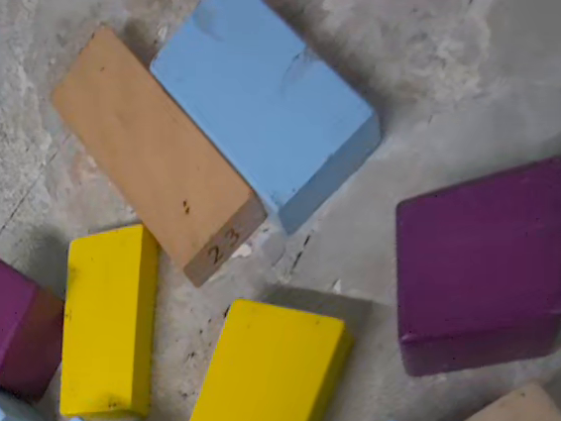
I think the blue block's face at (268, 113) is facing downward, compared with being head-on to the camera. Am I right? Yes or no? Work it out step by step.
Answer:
Normal (right, down, forward): x=-0.25, y=-0.41, z=-0.88
Result: No.
